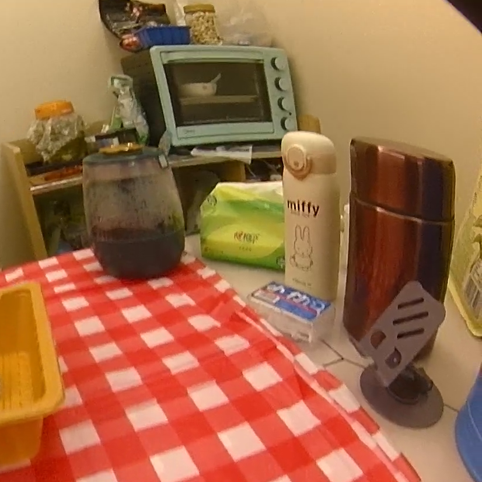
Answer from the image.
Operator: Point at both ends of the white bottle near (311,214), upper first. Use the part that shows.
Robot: (303,131) and (311,298)
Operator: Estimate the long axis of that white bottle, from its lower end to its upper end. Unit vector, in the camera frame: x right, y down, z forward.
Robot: [-0.05, -0.94, -0.34]
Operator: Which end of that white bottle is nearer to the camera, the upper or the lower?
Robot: Upper
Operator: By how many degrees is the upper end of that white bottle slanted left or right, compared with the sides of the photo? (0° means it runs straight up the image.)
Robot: 3° left
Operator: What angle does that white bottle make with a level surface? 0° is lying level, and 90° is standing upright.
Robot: 87°
